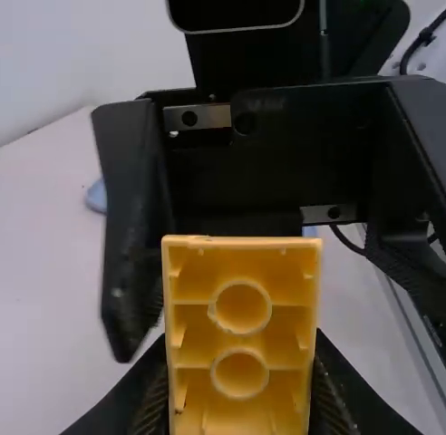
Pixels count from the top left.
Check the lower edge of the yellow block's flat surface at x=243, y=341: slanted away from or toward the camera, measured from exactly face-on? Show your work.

Normal (right, down, forward): (-0.07, 0.12, -0.99)
Result: away from the camera

